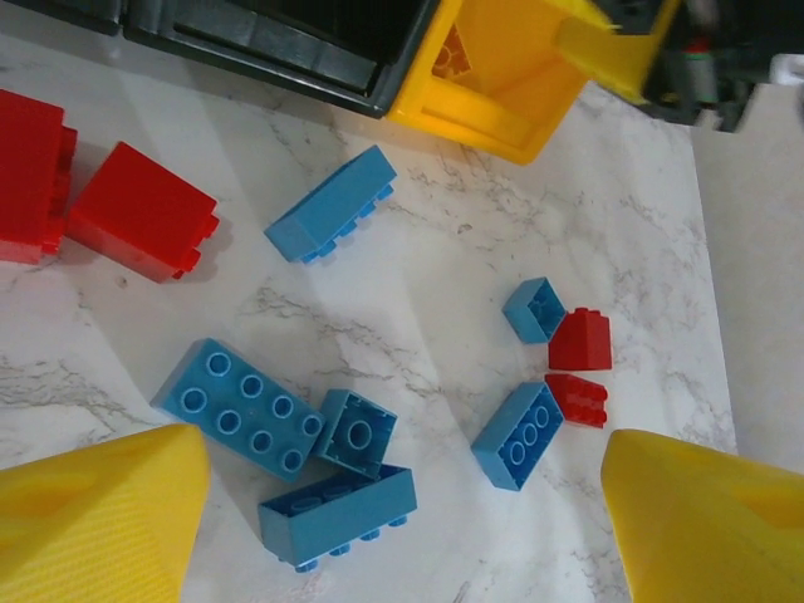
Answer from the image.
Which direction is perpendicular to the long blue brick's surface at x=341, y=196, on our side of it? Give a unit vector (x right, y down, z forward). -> x=0.59, y=-0.15, z=-0.79
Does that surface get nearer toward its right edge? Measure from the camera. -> no
